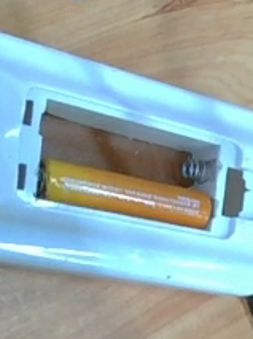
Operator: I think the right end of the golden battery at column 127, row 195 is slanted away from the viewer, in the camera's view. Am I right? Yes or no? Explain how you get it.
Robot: Ends: right column 212, row 212; left column 40, row 177
Axis, left to right (right, down, forward): (0.90, 0.19, 0.40)
Result: Yes
